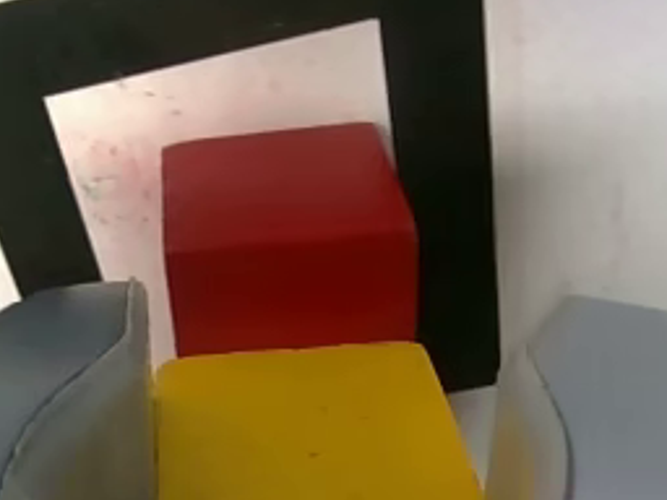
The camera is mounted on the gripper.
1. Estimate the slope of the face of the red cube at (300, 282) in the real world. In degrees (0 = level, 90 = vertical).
5 degrees
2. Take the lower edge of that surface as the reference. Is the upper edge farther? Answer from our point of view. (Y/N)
N
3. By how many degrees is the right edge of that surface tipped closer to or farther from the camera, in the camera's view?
farther by 5 degrees
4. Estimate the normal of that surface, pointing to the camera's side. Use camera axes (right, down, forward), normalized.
(0.11, 0.43, -0.89)
